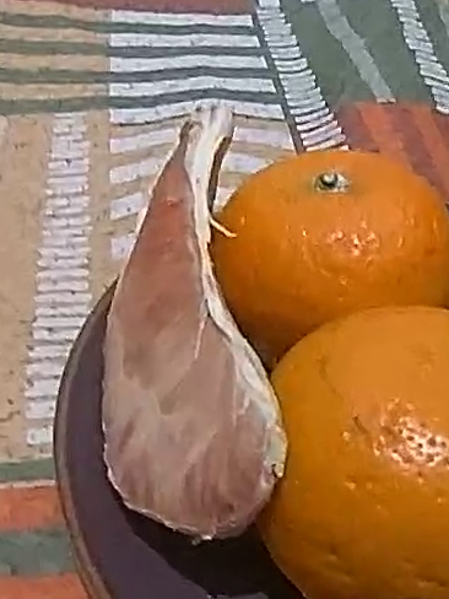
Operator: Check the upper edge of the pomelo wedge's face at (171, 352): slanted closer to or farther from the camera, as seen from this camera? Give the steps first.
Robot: Normal (right, down, forward): [-0.72, -0.38, -0.58]
Result: farther
